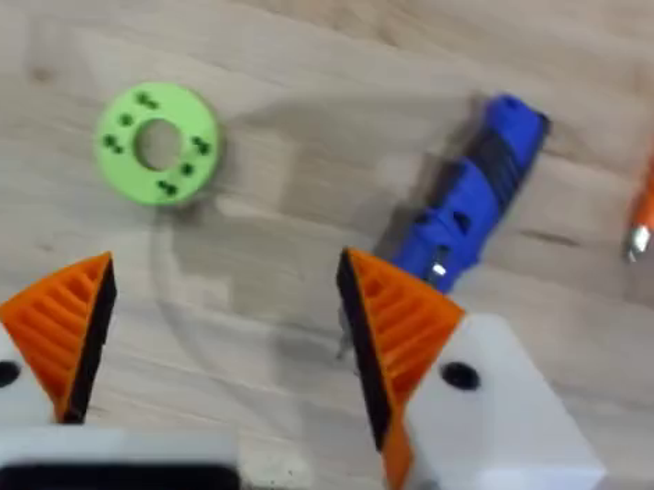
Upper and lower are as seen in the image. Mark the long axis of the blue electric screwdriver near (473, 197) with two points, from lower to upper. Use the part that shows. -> (424, 282) and (528, 102)
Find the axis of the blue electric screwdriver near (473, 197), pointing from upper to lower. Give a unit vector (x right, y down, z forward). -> (-0.47, 0.88, 0.02)
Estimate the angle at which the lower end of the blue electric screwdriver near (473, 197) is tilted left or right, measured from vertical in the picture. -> 30 degrees left
